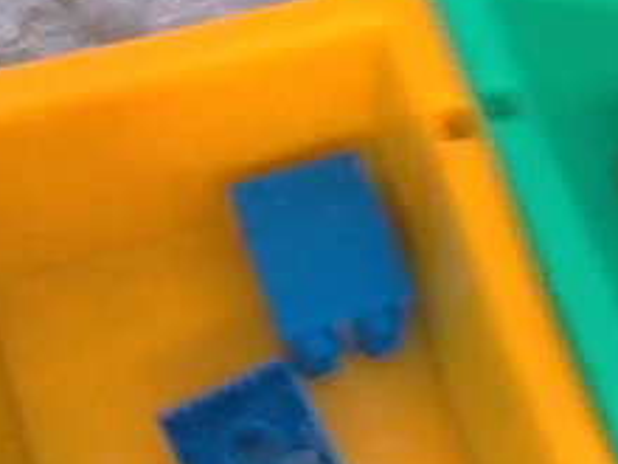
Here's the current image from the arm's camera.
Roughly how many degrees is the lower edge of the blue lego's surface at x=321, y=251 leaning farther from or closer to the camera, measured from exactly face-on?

18 degrees closer to the camera

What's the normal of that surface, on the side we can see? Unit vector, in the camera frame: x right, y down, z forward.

(-0.04, -0.33, -0.94)

